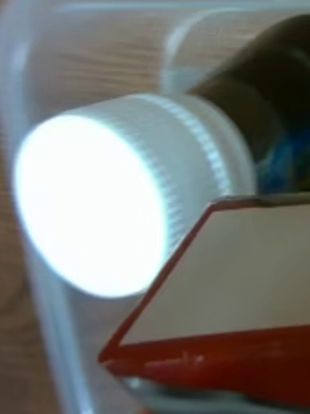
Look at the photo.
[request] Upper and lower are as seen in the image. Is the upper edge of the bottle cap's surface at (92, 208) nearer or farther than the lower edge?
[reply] nearer
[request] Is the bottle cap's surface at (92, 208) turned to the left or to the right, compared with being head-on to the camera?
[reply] to the left
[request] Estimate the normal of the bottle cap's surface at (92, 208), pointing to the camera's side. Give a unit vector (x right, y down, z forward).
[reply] (-0.67, 0.33, -0.66)
